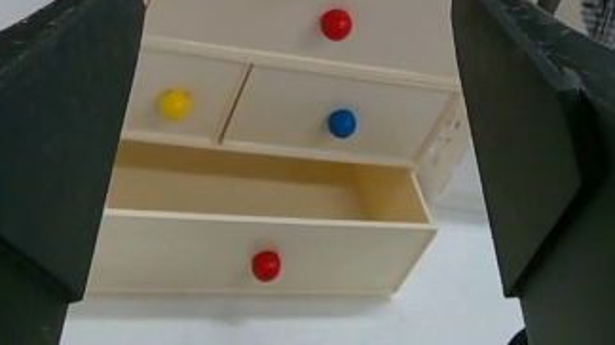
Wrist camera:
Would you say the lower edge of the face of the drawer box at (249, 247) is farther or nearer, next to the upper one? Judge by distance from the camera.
Farther.
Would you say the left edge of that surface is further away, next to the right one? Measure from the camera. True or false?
False.
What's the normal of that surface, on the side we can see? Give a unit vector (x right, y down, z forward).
x=0.19, y=0.80, z=-0.58
